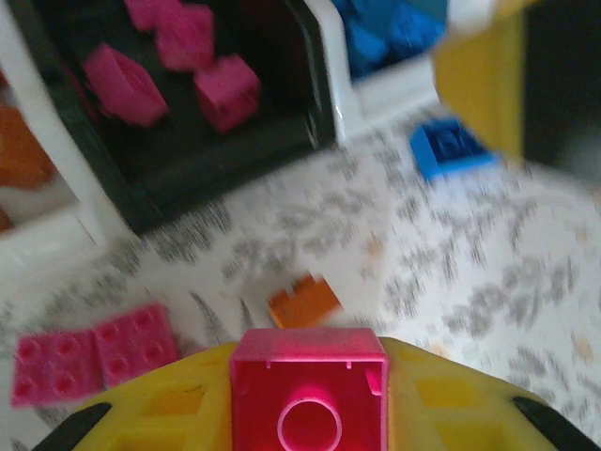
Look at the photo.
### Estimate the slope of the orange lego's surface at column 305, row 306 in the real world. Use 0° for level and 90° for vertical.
1 deg

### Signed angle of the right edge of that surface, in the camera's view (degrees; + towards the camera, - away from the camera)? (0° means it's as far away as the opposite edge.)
-8

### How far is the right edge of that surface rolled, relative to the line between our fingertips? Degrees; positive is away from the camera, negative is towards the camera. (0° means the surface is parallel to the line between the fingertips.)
9

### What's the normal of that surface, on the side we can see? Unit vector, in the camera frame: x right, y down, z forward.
[0.13, -0.29, -0.95]

